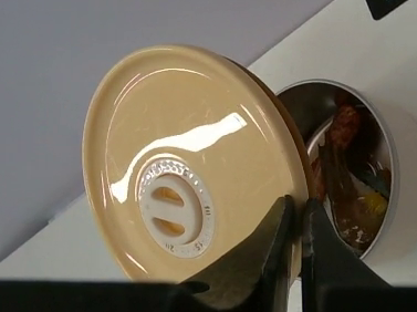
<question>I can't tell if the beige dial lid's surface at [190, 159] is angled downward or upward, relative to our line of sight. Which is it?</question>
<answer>Downward.</answer>
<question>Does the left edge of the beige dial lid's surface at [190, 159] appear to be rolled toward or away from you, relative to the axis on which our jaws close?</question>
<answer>Away from me.</answer>
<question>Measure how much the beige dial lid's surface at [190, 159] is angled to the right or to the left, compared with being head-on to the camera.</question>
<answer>To the left by 43 degrees.</answer>
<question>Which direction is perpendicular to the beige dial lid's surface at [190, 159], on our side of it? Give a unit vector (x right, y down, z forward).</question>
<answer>x=-0.65, y=0.19, z=-0.74</answer>
